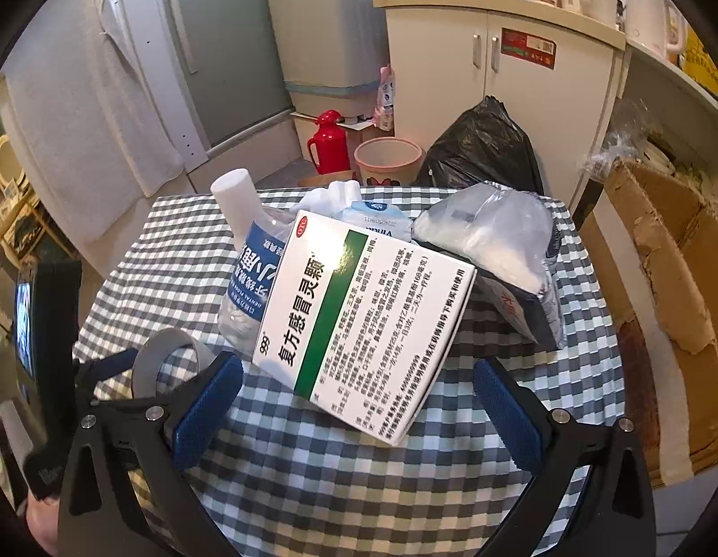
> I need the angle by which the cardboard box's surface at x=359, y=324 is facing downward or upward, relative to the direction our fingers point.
Upward by 19 deg.
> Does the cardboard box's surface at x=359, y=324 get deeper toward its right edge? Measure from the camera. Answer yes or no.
No.
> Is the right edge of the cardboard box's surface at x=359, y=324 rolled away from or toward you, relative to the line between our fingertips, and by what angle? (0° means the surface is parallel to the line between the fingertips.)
Toward me by 23 deg.
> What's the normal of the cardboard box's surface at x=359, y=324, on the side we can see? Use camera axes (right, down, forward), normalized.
(-0.38, -0.06, -0.92)
